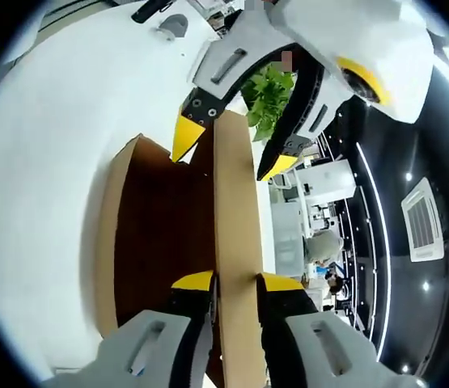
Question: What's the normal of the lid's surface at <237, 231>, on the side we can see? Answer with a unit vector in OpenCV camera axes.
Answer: (0.34, -0.36, -0.87)

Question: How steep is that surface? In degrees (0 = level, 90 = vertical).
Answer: 37 degrees

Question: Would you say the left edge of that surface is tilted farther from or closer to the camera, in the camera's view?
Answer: closer

